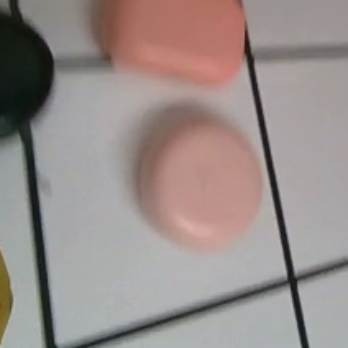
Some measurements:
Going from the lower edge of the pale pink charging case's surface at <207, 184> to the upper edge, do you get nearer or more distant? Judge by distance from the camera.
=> more distant
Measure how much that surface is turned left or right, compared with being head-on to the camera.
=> right by 29°
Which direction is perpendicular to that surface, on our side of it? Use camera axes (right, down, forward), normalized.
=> [0.44, -0.17, -0.88]
